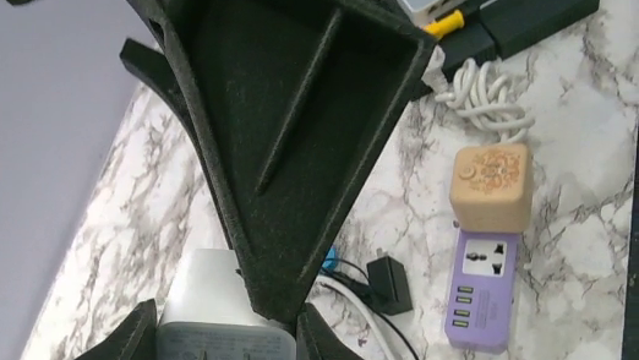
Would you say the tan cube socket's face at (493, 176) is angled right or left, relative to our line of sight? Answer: left
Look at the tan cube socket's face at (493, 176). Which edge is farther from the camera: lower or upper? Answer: upper
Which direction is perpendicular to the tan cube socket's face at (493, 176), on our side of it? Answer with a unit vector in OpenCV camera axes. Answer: (-0.41, -0.52, -0.75)
